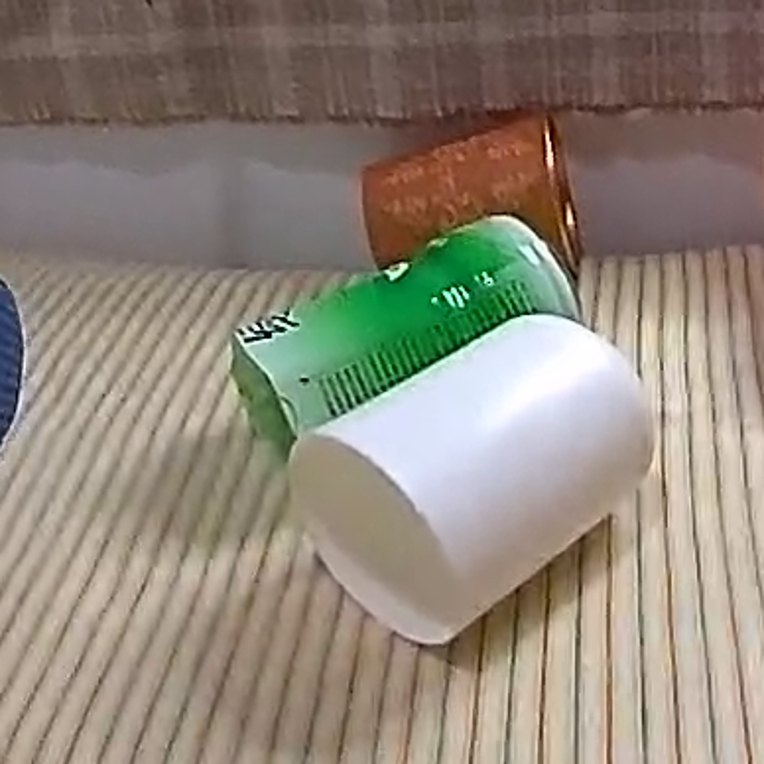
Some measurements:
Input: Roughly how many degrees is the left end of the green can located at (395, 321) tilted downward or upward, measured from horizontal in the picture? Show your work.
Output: Ends: left (238, 400); right (550, 238)
Result: 27 deg down
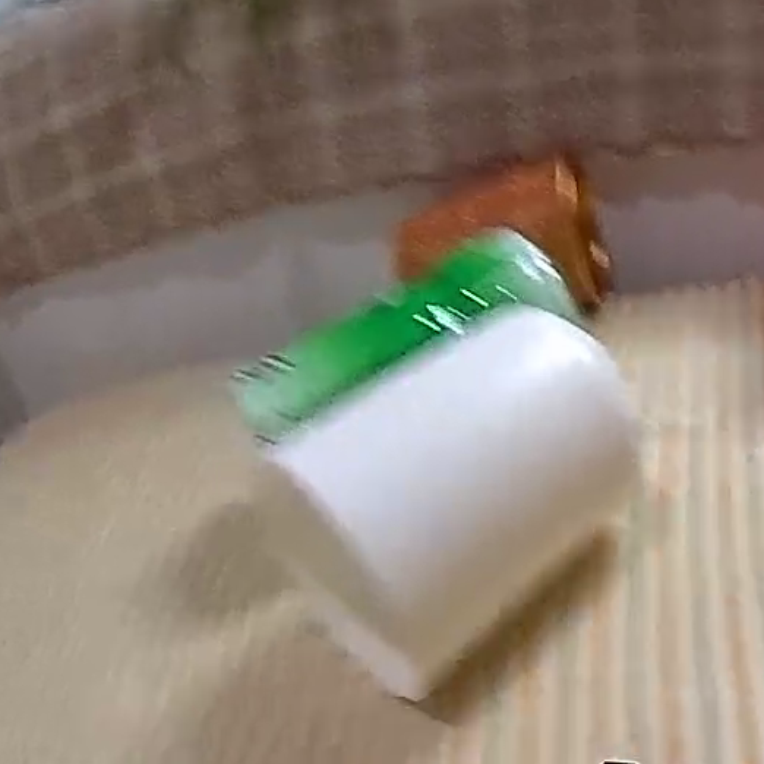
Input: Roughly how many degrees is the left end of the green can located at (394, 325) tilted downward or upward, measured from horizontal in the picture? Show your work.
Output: Ends: left (244, 421); right (551, 239)
Result: 31 deg down
